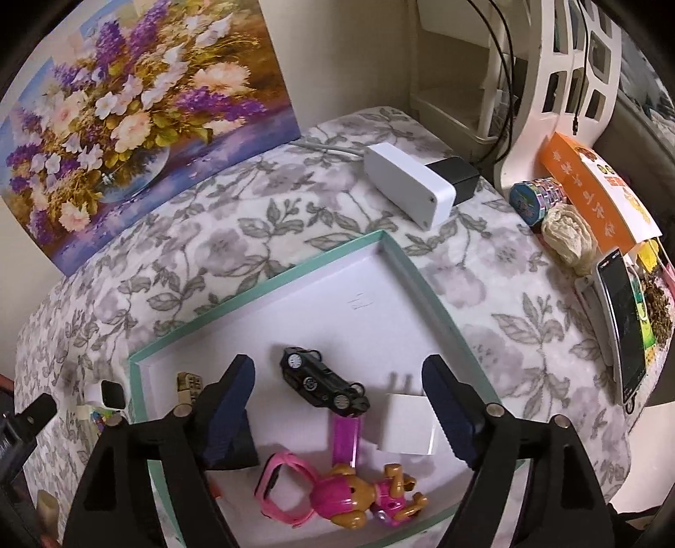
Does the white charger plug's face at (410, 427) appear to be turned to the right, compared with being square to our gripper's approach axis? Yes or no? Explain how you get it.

Normal (right, down, forward): [-0.11, -0.50, -0.86]
Fingers: [-0.01, -0.20, 0.98]
Result: No

